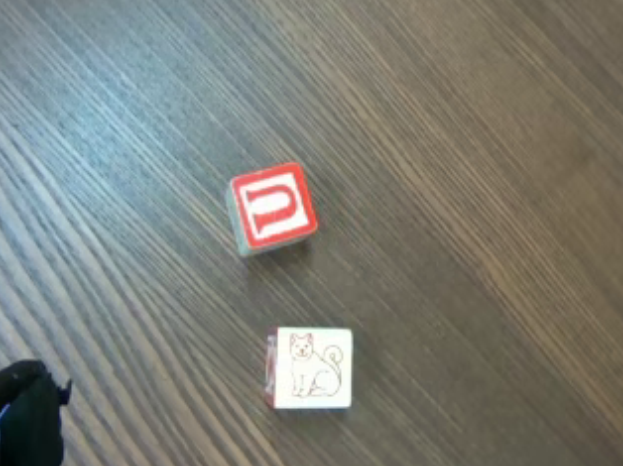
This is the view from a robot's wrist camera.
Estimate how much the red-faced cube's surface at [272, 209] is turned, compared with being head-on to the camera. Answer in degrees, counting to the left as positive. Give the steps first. Normal (right, down, forward): (0.17, -0.15, -0.97)
Result: -7
